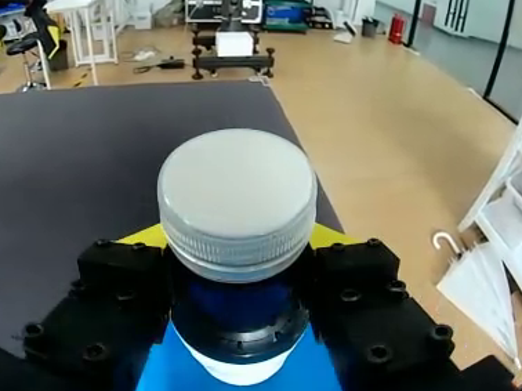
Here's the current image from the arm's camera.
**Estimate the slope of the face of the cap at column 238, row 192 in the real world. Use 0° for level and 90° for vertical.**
9 degrees

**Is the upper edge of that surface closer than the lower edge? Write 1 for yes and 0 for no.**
0

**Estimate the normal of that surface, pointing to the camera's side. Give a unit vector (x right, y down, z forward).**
x=0.04, y=-0.56, z=-0.82

